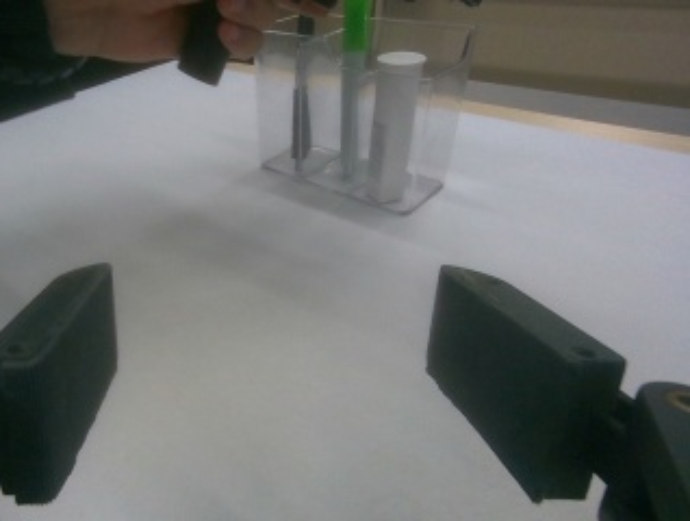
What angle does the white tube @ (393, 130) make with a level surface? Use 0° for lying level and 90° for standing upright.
88 degrees.
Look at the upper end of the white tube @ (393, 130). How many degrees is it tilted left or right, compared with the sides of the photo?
Right by 6 degrees.
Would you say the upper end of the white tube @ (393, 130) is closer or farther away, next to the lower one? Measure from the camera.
Closer.
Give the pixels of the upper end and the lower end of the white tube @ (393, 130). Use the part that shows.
(401, 52) and (385, 201)
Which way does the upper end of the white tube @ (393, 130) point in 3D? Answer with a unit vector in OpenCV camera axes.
[0.04, -0.78, -0.62]
